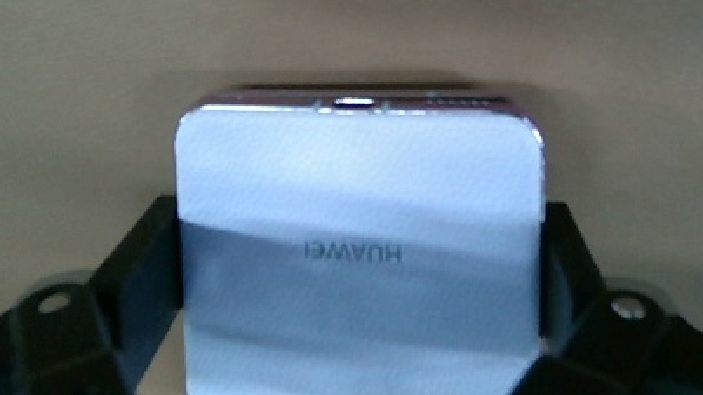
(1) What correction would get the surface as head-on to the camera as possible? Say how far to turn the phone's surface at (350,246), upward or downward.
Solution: Turn it 23 degrees up.
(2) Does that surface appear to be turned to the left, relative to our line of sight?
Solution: Yep.
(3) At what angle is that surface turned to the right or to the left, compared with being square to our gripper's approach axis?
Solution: 4 degrees left.
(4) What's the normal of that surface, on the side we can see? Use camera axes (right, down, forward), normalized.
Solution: x=-0.15, y=0.33, z=-0.93
